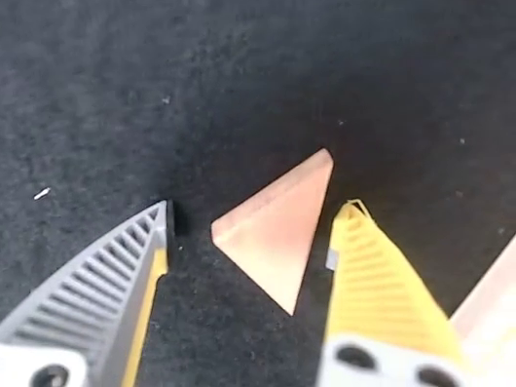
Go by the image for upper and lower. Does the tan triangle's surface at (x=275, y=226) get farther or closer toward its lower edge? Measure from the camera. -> Farther.
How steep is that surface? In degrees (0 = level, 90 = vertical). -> 2°.
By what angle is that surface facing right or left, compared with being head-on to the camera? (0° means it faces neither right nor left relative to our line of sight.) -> 10° right.
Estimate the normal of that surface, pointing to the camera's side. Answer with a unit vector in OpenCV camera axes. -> (0.11, 0.53, -0.84)
